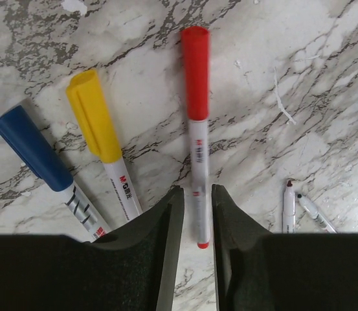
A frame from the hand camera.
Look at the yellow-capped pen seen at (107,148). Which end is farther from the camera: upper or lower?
Lower
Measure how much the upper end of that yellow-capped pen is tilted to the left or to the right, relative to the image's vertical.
Left by 23 degrees
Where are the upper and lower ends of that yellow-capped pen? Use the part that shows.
(74,73) and (136,216)
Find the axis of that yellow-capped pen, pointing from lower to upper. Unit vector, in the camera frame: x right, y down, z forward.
(-0.20, -0.81, -0.55)
